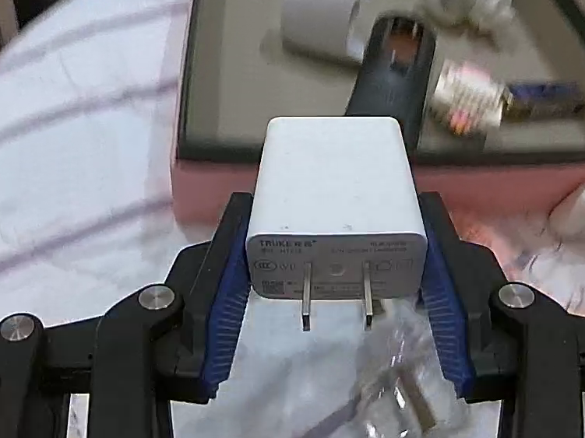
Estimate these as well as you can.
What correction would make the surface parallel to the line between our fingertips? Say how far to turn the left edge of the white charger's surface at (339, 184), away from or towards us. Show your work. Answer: Normal (right, down, forward): x=-0.11, y=-0.64, z=-0.76
Line between the fingertips: x=1.00, y=0.01, z=-0.06
Result: turn it towards us by 4°
